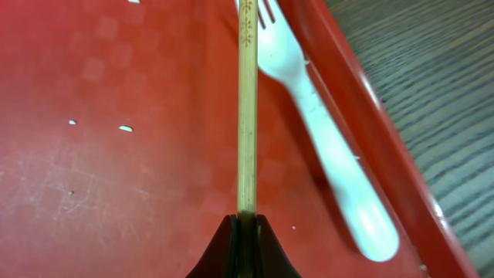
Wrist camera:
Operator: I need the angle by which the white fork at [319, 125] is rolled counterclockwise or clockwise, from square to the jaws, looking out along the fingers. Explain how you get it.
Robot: Ends: upper [253, 3]; lower [390, 258]
Axis, lower to upper (right, down, forward): (-0.46, -0.89, 0.07)
Fingers: (0.01, -0.44, 0.90)
Result: 32° counterclockwise
